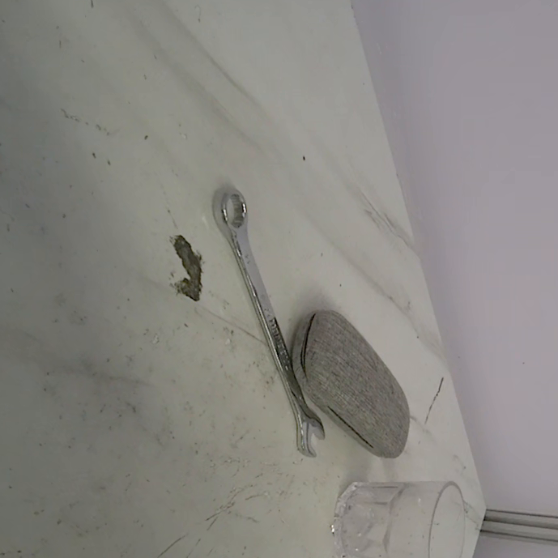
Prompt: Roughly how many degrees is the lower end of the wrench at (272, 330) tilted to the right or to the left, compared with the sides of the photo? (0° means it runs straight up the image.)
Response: right by 20 degrees

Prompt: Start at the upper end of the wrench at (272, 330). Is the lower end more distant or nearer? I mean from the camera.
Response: more distant

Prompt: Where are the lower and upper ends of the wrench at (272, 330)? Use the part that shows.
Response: (317, 454) and (220, 190)

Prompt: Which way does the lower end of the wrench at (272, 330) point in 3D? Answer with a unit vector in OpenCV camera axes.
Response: x=0.32, y=0.91, z=0.28

